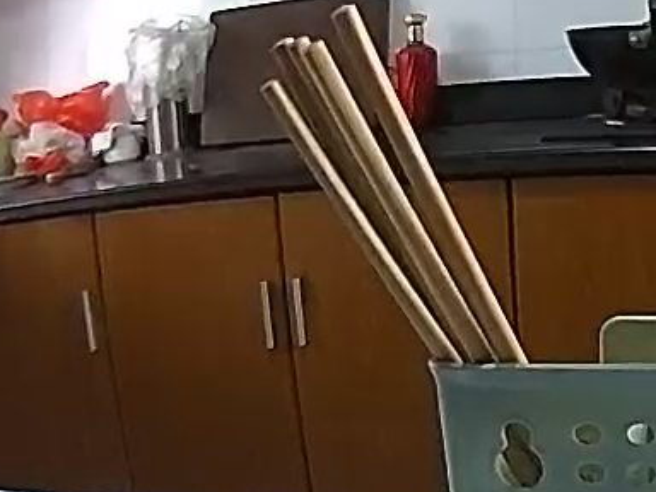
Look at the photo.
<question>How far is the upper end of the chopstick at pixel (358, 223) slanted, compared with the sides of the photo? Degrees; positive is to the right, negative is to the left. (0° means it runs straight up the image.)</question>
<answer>-33</answer>
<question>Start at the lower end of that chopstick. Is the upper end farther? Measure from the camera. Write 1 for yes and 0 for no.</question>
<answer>0</answer>
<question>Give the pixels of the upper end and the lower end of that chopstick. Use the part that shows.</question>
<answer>(268, 80) and (452, 365)</answer>
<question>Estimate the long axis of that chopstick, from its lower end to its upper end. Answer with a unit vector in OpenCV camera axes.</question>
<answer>(-0.55, -0.80, -0.24)</answer>
